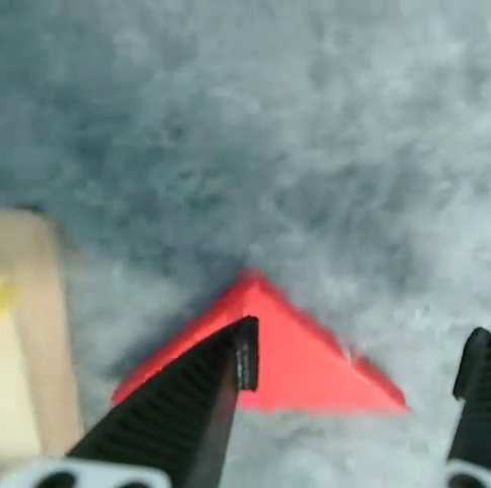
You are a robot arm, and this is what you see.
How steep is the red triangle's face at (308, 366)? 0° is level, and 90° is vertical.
1 deg
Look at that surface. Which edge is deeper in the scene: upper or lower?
Lower
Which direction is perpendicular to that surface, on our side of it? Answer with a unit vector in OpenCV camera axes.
(-0.09, 0.49, -0.87)
